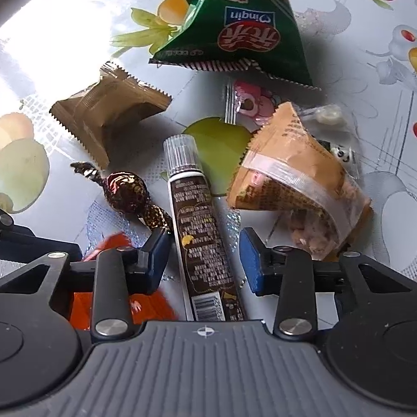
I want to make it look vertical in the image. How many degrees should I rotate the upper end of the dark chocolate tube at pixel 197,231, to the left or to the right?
turn it 13 deg to the right

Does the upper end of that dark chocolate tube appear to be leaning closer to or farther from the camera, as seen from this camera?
farther from the camera

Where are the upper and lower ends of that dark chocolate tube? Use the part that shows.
176,135 and 219,325

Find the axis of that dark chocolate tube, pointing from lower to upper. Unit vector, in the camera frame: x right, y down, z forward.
[-0.22, -0.95, 0.20]

